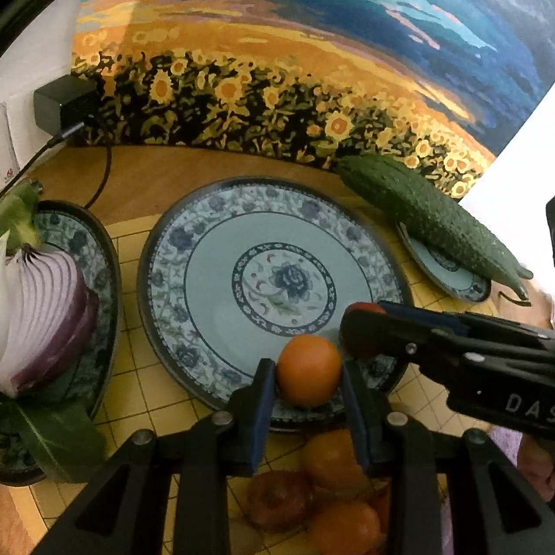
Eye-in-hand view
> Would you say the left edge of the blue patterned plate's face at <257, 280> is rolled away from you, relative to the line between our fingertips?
no
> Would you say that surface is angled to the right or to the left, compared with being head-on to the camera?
to the right
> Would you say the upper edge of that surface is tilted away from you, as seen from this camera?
yes
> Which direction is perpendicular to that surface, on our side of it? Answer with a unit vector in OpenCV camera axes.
[0.29, -0.52, -0.80]
